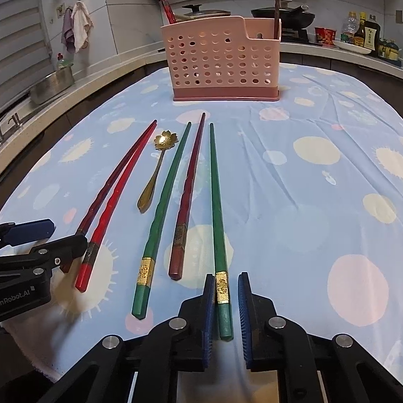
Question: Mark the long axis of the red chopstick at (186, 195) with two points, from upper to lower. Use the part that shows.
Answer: (204, 113) and (174, 279)

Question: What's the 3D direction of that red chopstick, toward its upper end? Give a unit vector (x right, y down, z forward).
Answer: x=0.08, y=-0.71, z=0.70

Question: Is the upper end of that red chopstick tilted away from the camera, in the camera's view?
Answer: yes

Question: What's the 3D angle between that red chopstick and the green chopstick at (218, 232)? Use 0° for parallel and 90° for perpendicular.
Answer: 4 degrees

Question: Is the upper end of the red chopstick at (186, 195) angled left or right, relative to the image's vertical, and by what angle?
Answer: right by 10 degrees

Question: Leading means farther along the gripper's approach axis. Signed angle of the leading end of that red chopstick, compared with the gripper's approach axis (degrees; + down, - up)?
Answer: -37

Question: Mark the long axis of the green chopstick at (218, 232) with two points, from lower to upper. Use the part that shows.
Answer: (226, 340) and (211, 123)

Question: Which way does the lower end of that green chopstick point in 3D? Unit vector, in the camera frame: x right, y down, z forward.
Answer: x=0.00, y=0.71, z=-0.71

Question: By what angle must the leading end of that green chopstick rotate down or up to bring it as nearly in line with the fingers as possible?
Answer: turn it down by 37 degrees

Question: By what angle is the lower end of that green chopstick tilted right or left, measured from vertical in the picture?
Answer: right by 4 degrees

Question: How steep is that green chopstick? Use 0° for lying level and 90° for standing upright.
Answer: 0 degrees

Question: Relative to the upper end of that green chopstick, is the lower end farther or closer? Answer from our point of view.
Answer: closer

